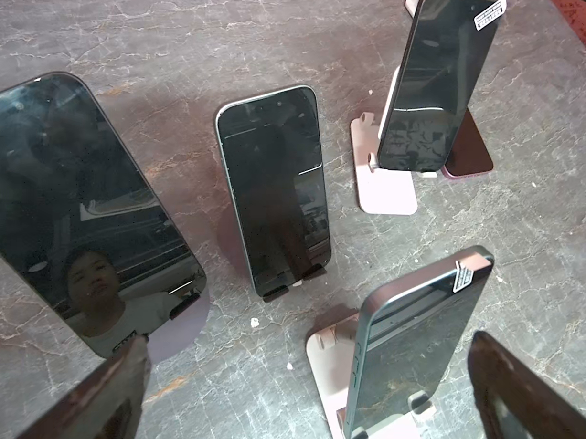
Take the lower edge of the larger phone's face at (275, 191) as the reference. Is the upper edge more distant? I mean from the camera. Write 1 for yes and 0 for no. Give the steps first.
Normal (right, down, forward): [0.45, 0.45, -0.77]
Result: 0

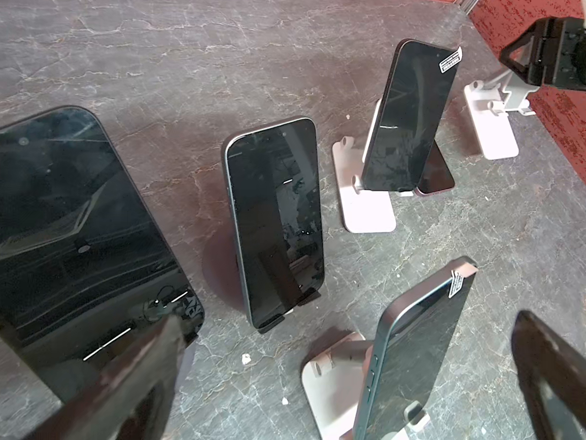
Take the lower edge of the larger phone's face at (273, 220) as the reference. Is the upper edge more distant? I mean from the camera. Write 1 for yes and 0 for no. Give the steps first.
Normal (right, down, forward): [0.57, 0.39, -0.73]
Result: 0

